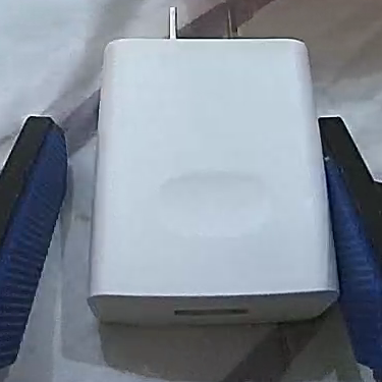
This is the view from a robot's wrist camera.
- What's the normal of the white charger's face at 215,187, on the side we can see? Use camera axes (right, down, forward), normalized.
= [0.06, -0.34, -0.94]
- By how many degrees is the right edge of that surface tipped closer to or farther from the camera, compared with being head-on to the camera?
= 6 degrees farther from the camera
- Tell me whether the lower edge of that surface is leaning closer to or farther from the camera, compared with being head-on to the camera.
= closer to the camera
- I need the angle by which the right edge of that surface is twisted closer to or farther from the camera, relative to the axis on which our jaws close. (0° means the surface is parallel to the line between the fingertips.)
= 2 degrees farther from the camera
